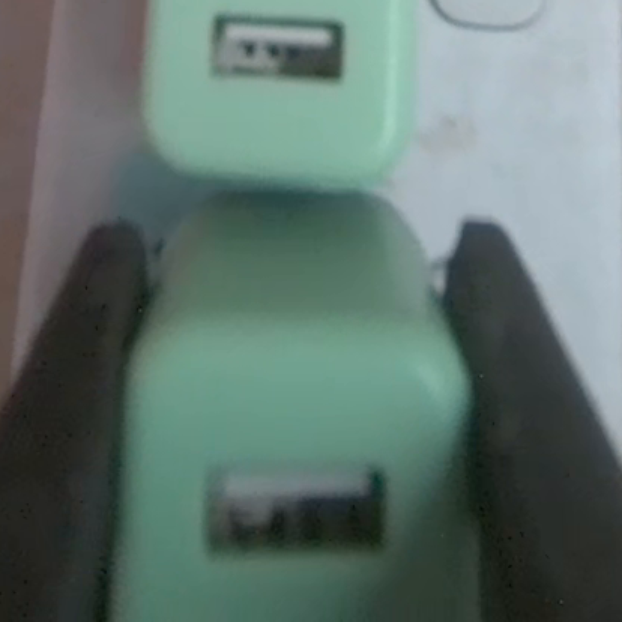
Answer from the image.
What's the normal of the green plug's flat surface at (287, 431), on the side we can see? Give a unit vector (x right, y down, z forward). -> [0.03, 0.39, -0.92]
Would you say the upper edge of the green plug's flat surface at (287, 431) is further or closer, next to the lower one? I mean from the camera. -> Closer
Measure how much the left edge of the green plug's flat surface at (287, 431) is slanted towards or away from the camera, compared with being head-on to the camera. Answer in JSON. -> {"direction": "towards", "degrees": 1}
